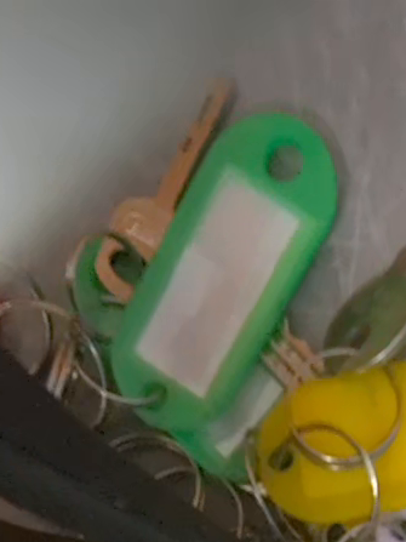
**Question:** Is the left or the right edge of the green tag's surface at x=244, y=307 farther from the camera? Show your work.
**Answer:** Normal (right, down, forward): (-0.27, -0.38, -0.89)
Result: Left.

